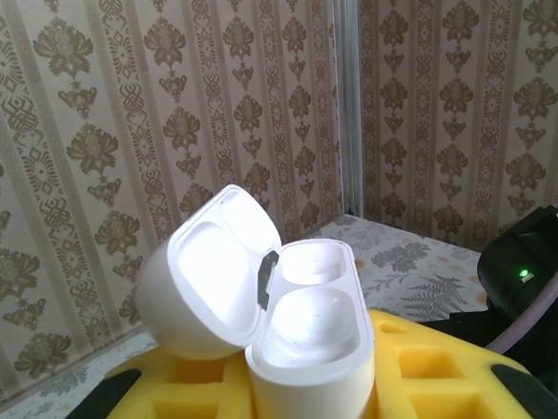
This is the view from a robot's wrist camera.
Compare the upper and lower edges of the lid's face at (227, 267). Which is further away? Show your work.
Normal (right, down, forward): [0.75, -0.60, -0.26]
Result: Upper.
